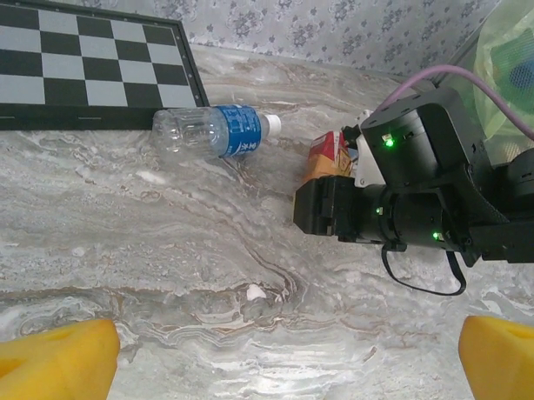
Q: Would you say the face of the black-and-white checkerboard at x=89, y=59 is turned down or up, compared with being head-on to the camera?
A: Up.
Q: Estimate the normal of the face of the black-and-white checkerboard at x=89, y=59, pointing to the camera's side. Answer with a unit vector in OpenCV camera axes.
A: (0.33, -0.53, -0.78)
